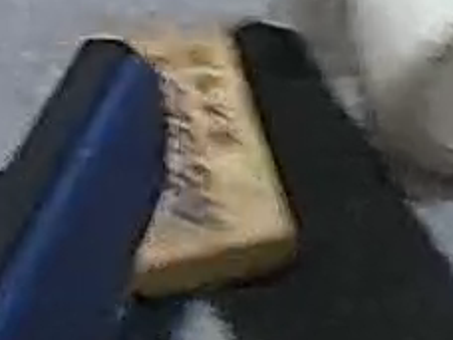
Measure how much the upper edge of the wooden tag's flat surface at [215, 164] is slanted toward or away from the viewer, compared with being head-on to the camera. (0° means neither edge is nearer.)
Away by 32 deg
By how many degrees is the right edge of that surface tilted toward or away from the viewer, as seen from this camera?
Toward by 6 deg
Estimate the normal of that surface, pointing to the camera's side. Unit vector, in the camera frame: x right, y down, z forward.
(-0.08, -0.53, -0.85)
